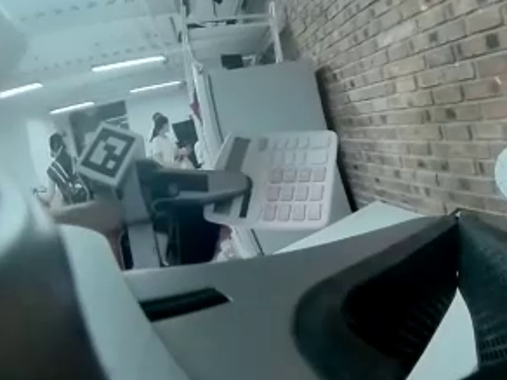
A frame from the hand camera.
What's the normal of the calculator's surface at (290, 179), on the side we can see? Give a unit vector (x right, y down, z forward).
(-0.43, -0.39, -0.81)
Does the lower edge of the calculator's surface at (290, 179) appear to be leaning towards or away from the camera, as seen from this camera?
Towards
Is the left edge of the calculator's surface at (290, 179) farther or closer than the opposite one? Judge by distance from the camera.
Farther
